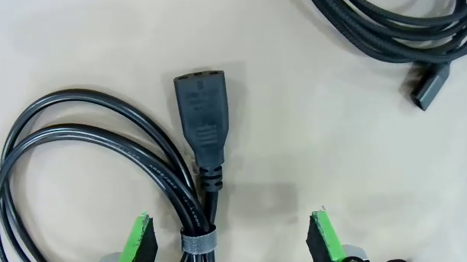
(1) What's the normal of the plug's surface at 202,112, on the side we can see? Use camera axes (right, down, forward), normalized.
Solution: (0.16, 0.31, -0.94)
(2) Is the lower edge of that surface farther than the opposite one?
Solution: Yes
